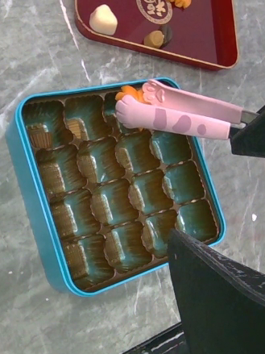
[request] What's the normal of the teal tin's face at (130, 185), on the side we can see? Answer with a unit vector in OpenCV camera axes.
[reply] [0.31, -0.18, -0.93]
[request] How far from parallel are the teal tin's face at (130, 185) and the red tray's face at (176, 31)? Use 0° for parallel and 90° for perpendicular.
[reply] 13°
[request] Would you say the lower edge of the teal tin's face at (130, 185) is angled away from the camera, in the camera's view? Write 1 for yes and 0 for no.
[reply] 0
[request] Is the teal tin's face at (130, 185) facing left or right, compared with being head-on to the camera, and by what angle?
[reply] right by 18°
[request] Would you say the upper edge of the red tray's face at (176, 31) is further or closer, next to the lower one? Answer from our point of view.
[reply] further
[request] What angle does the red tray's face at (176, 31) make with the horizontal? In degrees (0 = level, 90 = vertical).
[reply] 1°
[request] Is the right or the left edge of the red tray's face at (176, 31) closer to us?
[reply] the left edge
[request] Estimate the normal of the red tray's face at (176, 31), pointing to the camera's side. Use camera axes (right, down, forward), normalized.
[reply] [0.51, -0.23, -0.83]
